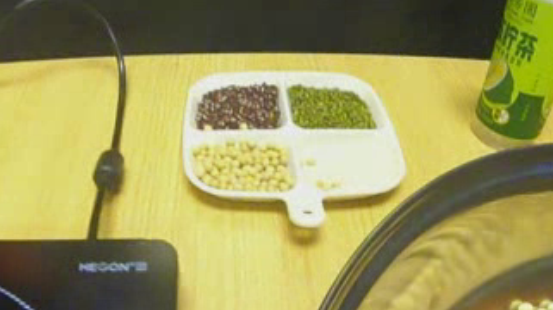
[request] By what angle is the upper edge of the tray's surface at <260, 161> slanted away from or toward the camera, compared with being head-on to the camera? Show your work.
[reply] Normal (right, down, forward): (0.04, -0.74, -0.67)
Result: 47° away
